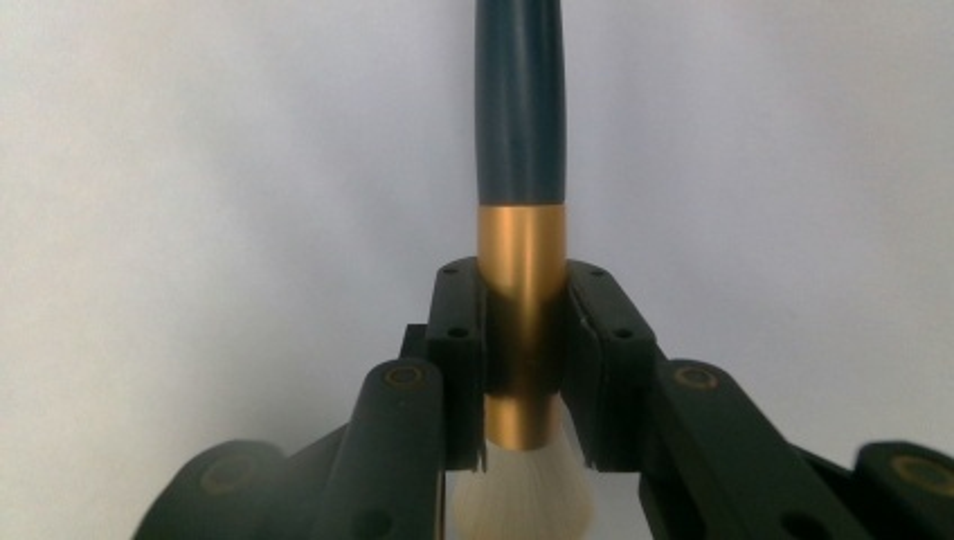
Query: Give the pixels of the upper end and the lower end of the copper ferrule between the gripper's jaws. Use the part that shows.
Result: (529, 205) and (521, 449)
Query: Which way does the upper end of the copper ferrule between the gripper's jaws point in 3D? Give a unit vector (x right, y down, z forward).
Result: [0.00, -0.96, -0.29]
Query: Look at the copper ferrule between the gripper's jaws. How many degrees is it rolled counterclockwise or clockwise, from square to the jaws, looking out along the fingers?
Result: 0 degrees
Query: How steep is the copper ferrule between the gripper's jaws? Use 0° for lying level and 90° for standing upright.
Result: 11 degrees
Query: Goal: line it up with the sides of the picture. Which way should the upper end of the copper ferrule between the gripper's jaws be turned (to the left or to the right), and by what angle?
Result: Turn it to the left by 2 degrees
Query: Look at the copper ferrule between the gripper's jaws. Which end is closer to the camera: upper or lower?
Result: The upper end
